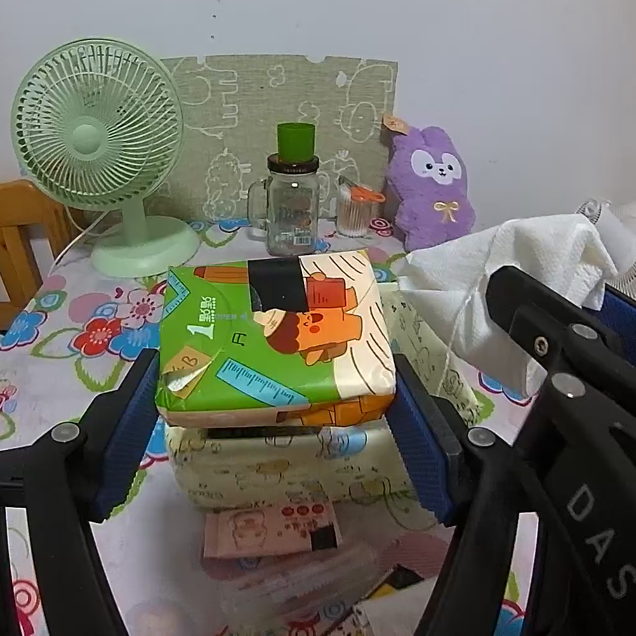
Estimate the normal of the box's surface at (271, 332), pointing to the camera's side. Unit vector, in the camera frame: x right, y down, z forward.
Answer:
[-0.02, -0.55, -0.84]
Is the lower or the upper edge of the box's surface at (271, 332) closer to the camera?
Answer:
The lower edge.
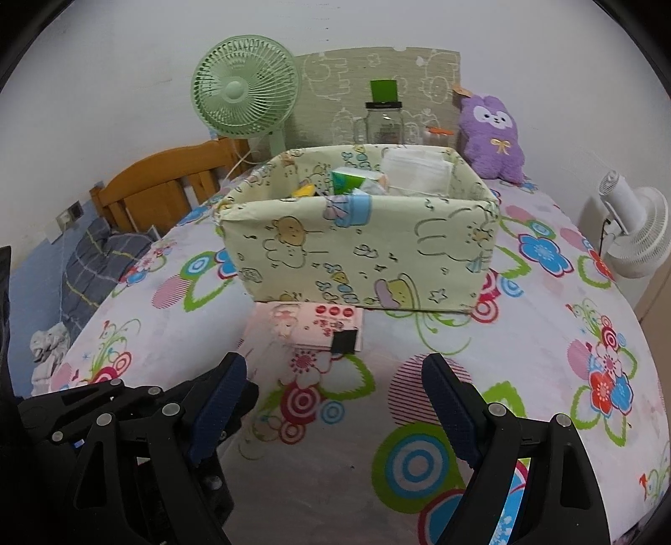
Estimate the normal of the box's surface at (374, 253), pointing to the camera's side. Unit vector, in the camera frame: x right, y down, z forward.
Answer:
[-0.17, 0.66, -0.73]
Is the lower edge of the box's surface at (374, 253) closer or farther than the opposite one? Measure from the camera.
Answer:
Farther.
